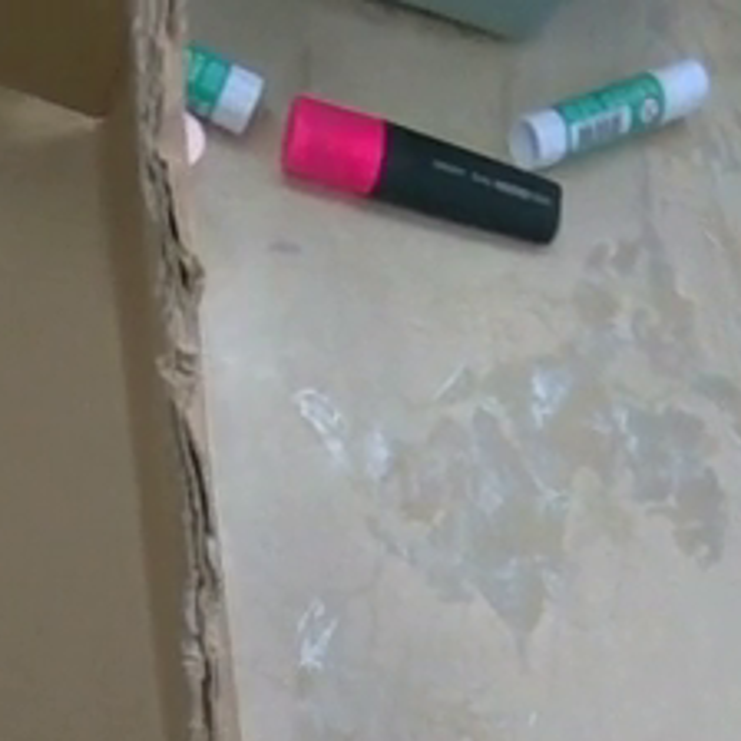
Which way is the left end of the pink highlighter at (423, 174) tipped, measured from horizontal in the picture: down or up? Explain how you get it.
Ends: left (283, 130); right (562, 218)
Result: Up.
